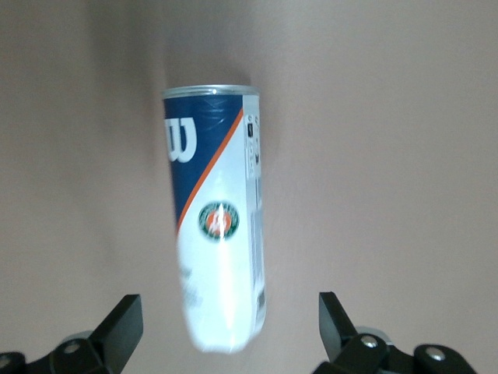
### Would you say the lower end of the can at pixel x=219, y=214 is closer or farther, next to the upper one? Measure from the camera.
Farther

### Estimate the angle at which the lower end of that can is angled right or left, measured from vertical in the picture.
4° right

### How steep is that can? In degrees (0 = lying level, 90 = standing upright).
4°

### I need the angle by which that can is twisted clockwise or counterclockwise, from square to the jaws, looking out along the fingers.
2° counterclockwise

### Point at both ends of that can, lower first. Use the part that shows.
x=228, y=352 and x=210, y=85

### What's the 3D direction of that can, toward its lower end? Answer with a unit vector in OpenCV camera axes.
[0.05, 0.98, 0.19]

